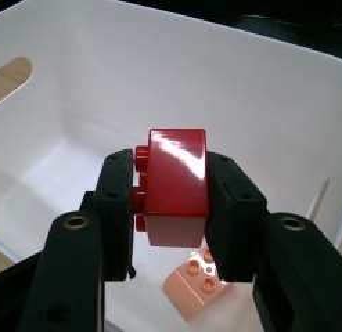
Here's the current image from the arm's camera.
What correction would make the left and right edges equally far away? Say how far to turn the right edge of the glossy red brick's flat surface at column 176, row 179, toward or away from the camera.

turn it 3° toward the camera

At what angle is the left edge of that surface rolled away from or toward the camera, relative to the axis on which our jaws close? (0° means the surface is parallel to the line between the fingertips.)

4° away

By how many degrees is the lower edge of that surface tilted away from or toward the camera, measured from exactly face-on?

26° toward

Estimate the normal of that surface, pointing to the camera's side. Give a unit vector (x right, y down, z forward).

x=0.02, y=-0.48, z=-0.88

